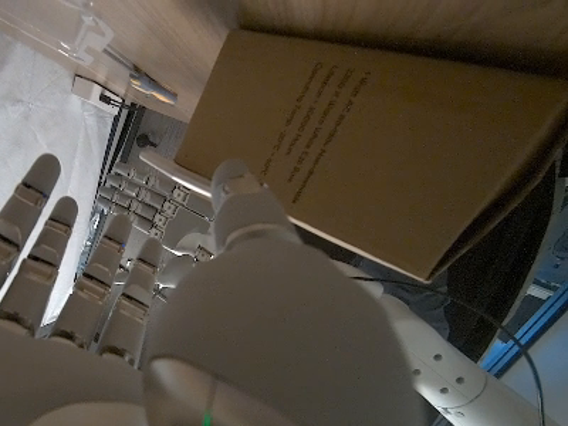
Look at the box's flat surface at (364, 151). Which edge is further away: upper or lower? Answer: upper
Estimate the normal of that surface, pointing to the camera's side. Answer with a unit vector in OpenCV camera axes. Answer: x=-0.23, y=-0.10, z=-0.97
